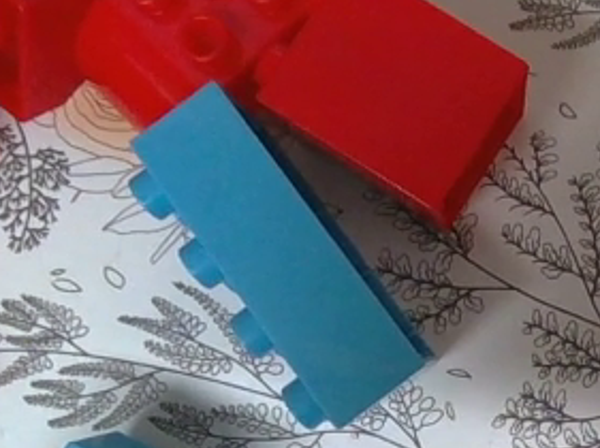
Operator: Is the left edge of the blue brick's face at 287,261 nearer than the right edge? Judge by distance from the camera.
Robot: No.
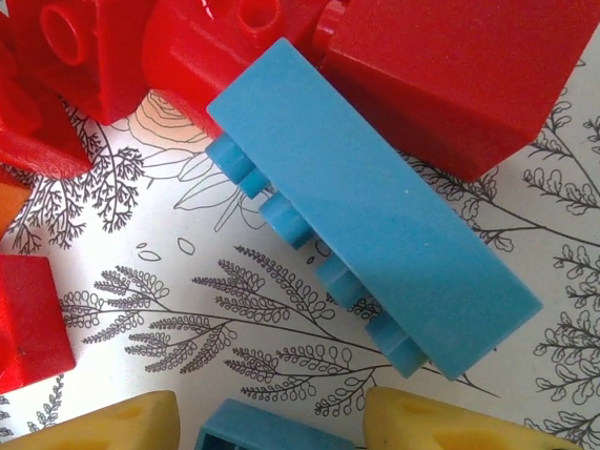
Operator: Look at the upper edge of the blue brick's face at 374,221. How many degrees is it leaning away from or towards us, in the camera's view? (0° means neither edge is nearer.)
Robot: Away from us by 7°.
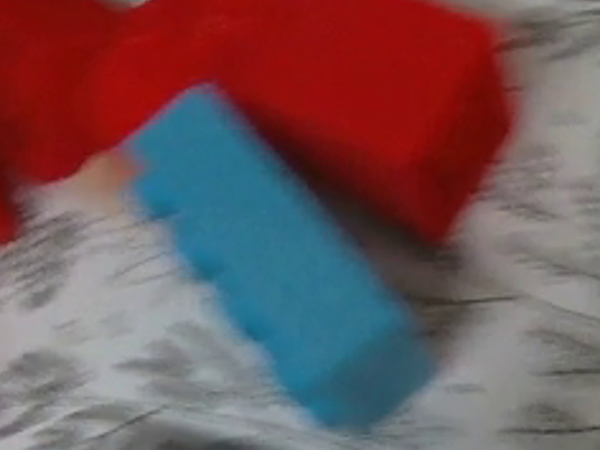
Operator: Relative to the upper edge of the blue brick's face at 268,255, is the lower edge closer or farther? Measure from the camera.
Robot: Closer.
